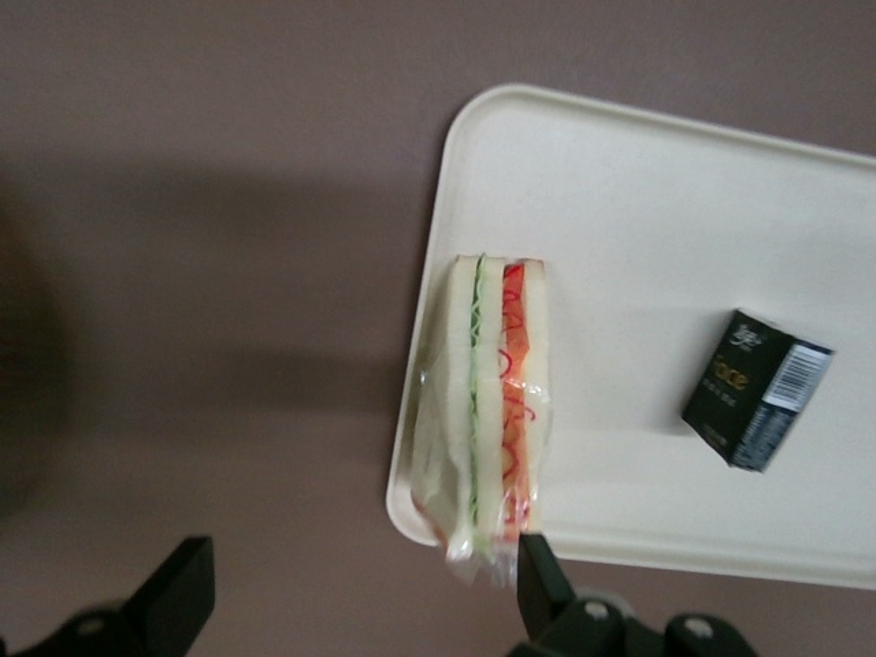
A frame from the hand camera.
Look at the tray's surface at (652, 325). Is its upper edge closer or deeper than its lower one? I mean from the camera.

closer

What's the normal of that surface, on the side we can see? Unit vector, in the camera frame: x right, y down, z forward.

x=0.05, y=0.31, z=-0.95

